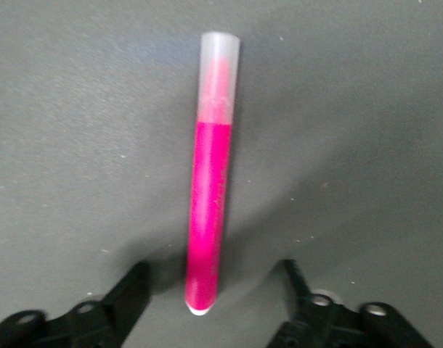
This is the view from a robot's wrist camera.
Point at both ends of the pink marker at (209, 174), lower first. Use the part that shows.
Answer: (199, 315) and (220, 32)
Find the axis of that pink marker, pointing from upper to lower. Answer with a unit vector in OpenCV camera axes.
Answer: x=-0.08, y=0.97, z=0.22
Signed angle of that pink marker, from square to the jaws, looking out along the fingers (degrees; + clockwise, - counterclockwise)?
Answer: 6
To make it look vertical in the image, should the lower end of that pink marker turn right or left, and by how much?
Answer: Turn it right by 4 degrees
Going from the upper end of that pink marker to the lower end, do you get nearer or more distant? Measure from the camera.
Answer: More distant
